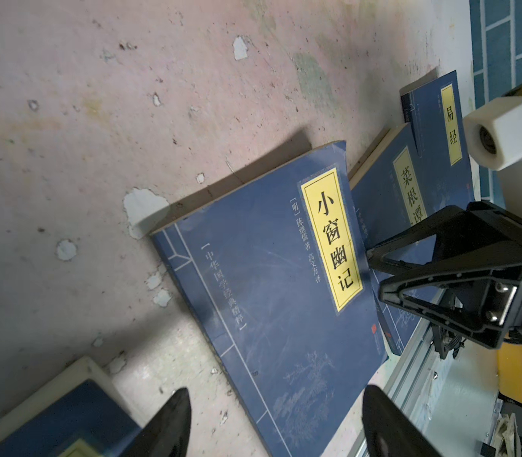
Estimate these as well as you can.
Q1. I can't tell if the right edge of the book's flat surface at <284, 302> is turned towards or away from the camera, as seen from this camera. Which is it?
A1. Away from the camera

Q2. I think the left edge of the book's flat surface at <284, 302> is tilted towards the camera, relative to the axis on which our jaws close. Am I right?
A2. Yes

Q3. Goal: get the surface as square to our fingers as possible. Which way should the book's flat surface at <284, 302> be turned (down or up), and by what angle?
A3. Turn it 20 degrees down

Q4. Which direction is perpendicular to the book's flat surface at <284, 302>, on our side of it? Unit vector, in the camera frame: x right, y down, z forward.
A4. (0.55, 0.03, -0.83)

